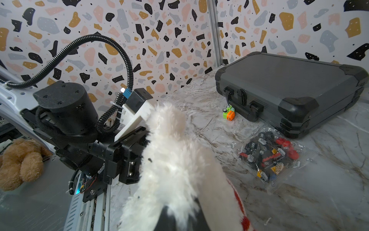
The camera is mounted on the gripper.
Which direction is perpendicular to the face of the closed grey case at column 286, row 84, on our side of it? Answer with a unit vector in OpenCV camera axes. (-0.30, -0.75, -0.59)
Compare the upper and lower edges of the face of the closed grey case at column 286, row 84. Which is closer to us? the lower edge
